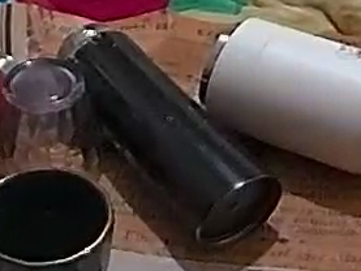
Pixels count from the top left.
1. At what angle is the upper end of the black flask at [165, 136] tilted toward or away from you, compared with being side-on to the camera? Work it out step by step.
Ends: upper [80, 35]; lower [253, 233]
Axis, lower to upper (right, down, forward): x=-0.53, y=-0.62, z=0.57
Result: Away from me by 37°
